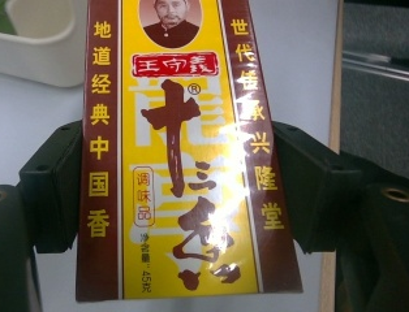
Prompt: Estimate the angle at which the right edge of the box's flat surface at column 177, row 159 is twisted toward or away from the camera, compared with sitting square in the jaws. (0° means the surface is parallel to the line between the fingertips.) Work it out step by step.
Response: Normal (right, down, forward): [0.17, -0.32, -0.93]
Line between the fingertips: [0.99, 0.00, 0.16]
Result: Away from the camera by 1 degree

